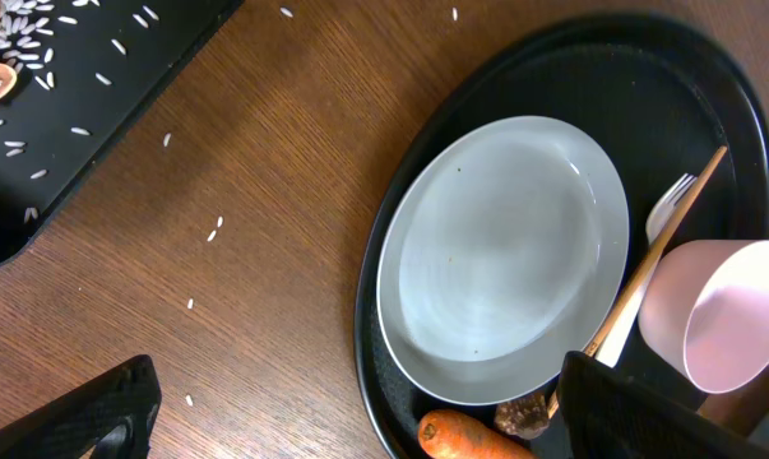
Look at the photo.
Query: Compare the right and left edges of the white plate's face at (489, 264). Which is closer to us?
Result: the left edge
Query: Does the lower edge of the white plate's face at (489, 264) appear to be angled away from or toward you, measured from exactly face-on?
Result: away from me
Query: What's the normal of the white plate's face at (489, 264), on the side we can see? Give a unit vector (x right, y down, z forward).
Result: x=0.37, y=0.22, z=-0.90
